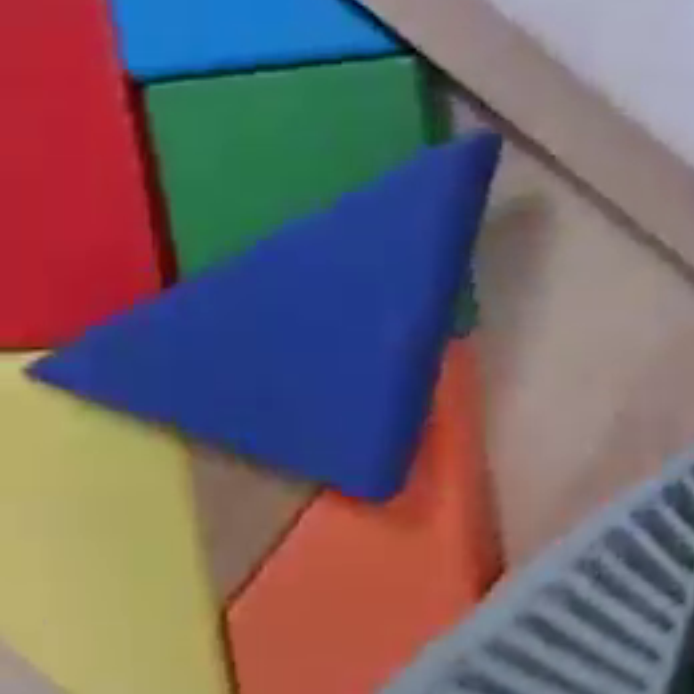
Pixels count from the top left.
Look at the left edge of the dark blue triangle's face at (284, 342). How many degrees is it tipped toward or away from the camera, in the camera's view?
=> 32 degrees away from the camera
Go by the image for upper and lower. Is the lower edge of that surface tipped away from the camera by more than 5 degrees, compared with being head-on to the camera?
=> yes
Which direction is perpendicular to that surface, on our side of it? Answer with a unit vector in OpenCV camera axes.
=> (-0.48, 0.22, -0.85)
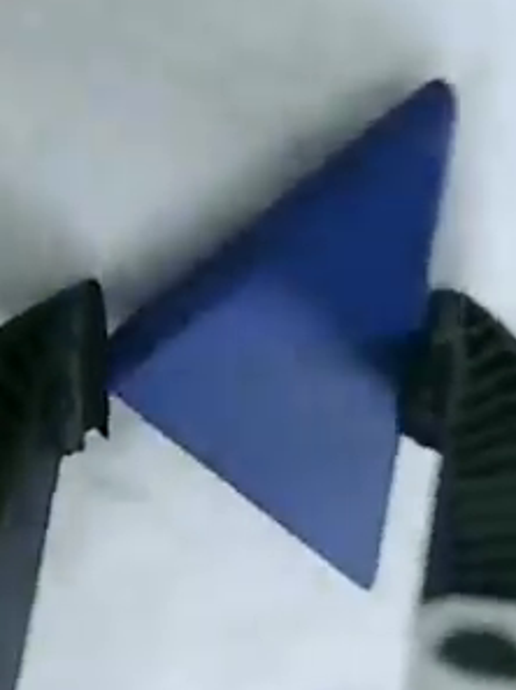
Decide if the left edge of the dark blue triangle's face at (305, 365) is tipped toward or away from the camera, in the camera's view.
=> toward the camera
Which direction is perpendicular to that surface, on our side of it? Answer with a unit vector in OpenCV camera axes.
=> (0.10, 0.58, -0.81)
